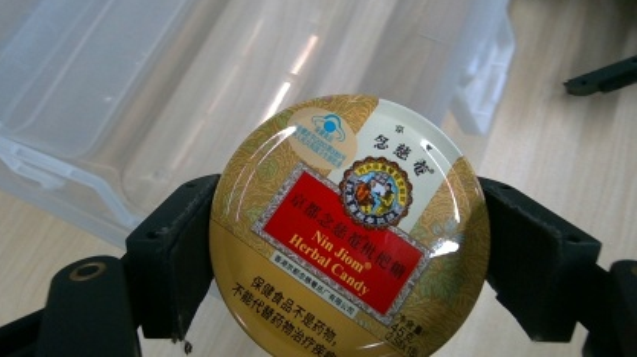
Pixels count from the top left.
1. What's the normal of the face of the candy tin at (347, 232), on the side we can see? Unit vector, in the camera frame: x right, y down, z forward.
(0.01, -0.07, -1.00)
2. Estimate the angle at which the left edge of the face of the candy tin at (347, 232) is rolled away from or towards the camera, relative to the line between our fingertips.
0°.
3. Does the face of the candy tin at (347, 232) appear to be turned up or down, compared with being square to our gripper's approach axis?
Up.
